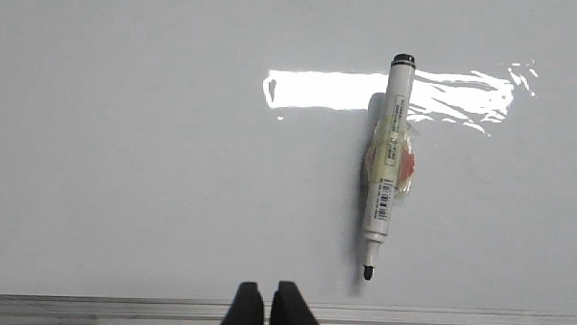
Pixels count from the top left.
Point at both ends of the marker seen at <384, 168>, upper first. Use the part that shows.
<403, 54> and <366, 279>

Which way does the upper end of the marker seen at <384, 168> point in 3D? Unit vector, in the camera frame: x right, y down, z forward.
(0.19, -0.96, 0.23)

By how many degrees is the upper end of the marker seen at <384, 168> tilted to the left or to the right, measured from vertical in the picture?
to the right by 9 degrees

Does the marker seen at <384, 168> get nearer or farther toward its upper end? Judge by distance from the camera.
farther

